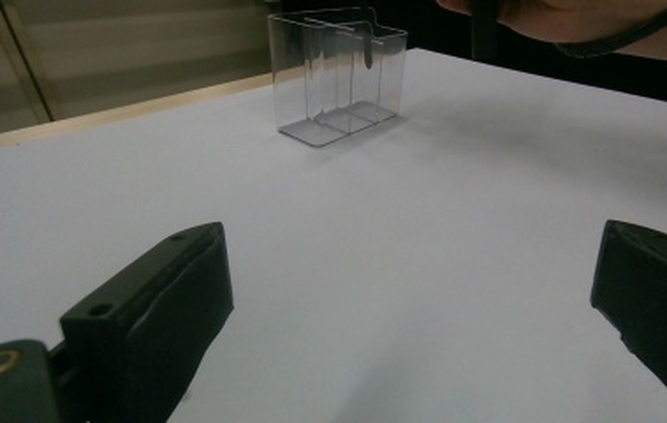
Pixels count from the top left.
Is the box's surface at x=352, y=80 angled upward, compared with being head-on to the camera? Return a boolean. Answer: false
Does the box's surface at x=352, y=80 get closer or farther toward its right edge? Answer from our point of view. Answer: farther
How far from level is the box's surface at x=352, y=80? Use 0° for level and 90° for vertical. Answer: 90 degrees
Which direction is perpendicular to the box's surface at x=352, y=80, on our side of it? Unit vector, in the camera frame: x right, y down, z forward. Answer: x=0.70, y=0.42, z=-0.58
